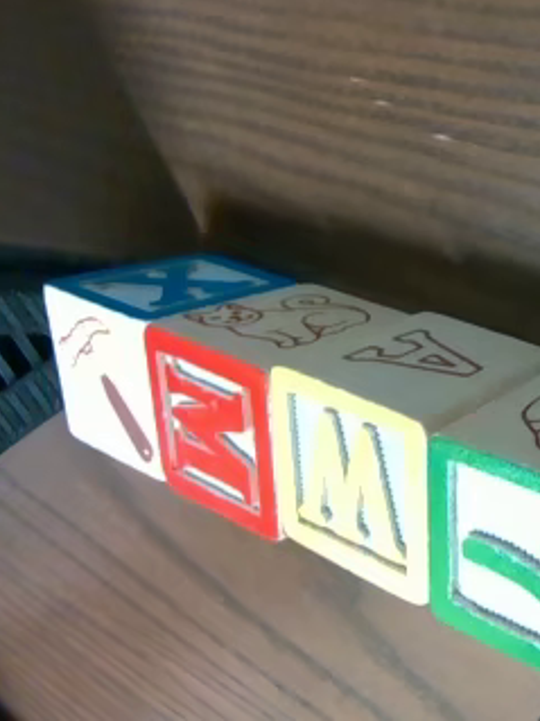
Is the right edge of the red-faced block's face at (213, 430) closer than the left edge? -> yes
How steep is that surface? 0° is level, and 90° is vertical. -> 2 degrees
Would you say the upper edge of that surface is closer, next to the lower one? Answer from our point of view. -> yes
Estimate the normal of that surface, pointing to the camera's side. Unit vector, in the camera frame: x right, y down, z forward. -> (-0.79, 0.27, -0.55)
